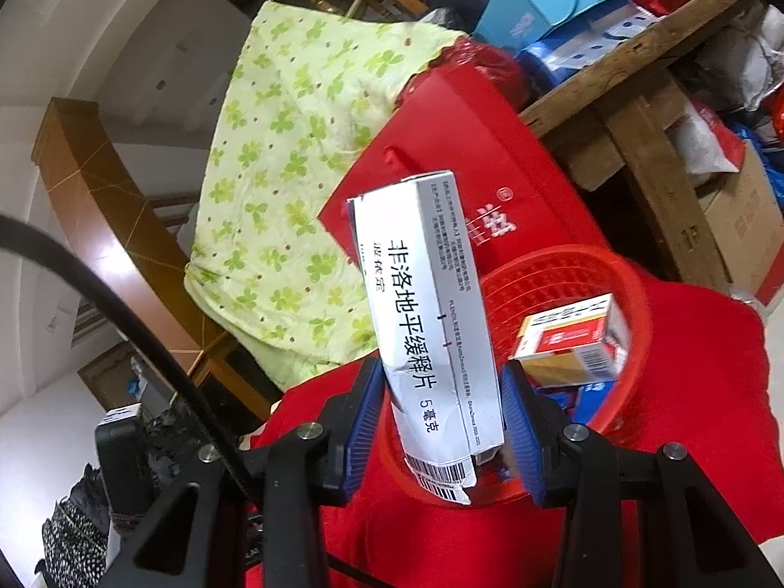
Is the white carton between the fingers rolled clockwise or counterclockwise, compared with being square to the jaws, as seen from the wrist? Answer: counterclockwise
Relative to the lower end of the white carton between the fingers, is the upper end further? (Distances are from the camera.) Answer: no
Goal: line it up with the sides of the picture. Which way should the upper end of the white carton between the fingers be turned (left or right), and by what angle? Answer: turn it 10 deg right
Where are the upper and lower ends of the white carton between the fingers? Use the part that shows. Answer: (403, 178) and (463, 503)
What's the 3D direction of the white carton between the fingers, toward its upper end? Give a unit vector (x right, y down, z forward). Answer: x=-0.18, y=-0.97, z=-0.14
